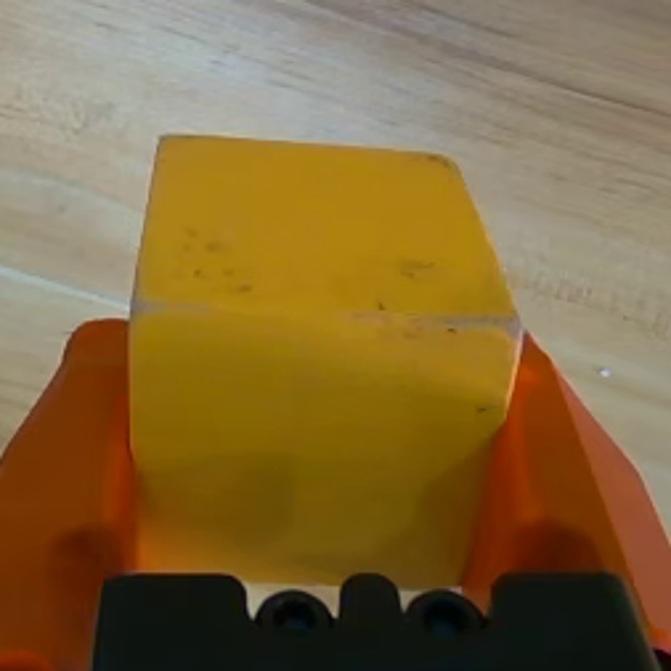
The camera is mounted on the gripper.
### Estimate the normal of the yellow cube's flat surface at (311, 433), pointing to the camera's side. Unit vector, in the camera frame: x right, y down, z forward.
x=0.08, y=0.54, z=-0.84

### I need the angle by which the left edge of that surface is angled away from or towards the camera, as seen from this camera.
4° towards the camera

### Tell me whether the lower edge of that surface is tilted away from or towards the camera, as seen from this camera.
away from the camera

